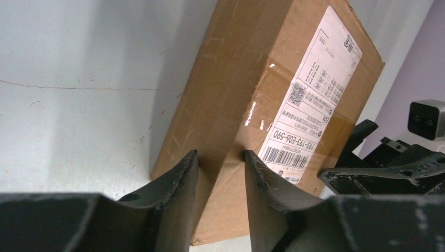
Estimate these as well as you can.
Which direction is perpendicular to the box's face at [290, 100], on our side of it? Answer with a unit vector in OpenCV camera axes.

(0.59, 0.34, -0.73)

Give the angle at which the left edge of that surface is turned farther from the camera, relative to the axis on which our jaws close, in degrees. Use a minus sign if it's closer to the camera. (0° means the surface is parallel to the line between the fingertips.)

-37

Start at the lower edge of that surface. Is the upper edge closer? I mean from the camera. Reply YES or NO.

YES

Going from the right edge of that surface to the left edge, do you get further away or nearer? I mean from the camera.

nearer

